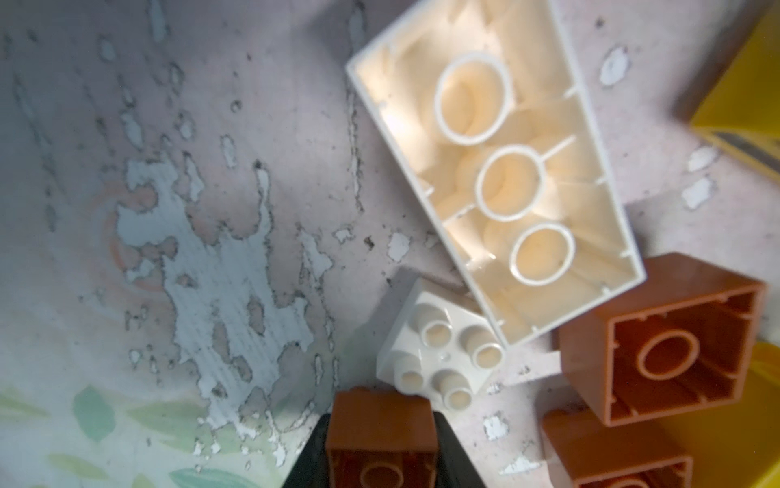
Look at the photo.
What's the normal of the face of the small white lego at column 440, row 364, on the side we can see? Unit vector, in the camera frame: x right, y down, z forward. (-0.03, 0.29, -0.96)
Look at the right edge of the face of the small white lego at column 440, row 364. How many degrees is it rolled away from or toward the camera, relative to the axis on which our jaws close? 4° toward
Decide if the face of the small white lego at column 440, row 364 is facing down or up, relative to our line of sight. down
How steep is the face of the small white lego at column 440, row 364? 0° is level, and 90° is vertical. 3°
